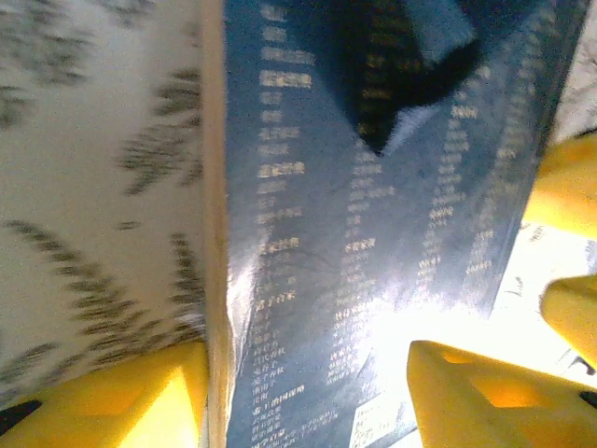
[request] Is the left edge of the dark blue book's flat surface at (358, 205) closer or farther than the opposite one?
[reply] Closer.
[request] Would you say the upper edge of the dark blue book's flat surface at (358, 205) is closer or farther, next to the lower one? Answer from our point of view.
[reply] Closer.
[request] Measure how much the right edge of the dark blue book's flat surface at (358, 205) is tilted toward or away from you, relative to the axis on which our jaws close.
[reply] 31 degrees away.
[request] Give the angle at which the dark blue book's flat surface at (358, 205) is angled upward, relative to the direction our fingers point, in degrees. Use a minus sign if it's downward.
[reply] 5
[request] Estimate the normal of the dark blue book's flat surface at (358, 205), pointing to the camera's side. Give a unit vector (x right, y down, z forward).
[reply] [0.51, 0.30, -0.81]
